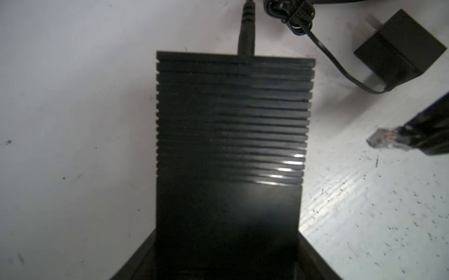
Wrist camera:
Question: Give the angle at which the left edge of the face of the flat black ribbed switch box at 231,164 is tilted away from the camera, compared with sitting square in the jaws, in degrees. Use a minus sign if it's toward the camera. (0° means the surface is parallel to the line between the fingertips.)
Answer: 2

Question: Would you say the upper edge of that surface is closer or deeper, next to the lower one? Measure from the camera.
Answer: Closer

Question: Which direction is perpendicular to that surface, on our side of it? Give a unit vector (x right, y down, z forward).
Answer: [-0.01, 0.11, -0.99]

